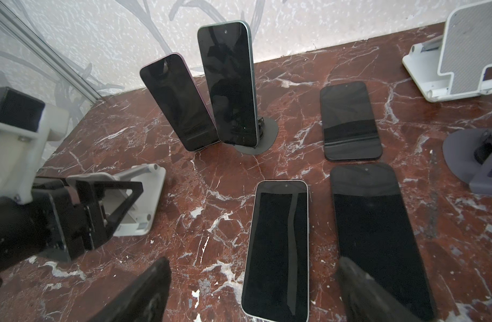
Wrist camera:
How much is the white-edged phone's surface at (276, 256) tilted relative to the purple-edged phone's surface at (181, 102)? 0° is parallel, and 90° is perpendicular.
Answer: 69 degrees
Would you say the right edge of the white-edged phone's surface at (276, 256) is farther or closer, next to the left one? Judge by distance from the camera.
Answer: closer
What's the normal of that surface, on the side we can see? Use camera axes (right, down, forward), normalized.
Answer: (-0.33, -0.51, -0.79)
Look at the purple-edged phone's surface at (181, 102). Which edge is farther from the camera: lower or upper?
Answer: lower
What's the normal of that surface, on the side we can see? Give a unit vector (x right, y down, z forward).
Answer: (0.06, 0.56, -0.83)
